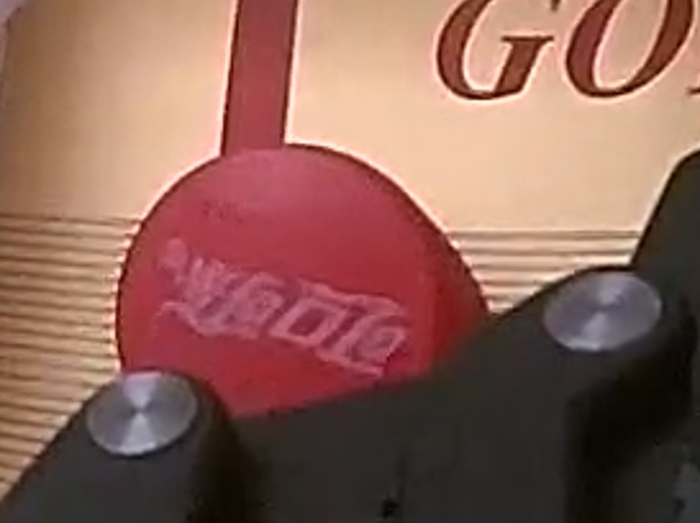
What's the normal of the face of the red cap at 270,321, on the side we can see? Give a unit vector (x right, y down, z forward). (-0.32, -0.21, -0.92)
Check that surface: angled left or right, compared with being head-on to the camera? left
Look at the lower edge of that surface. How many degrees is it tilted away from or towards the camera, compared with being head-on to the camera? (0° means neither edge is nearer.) 11° towards
